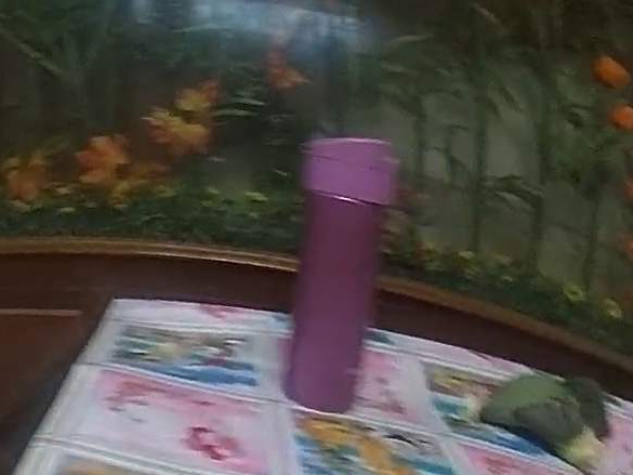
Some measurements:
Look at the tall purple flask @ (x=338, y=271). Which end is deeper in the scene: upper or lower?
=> the lower end
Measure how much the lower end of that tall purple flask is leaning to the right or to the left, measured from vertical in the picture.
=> 7 deg to the left
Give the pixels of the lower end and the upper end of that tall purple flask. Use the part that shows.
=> (x=317, y=410) and (x=351, y=133)
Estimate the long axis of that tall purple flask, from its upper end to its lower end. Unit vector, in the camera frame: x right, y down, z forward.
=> x=-0.15, y=0.98, z=0.12
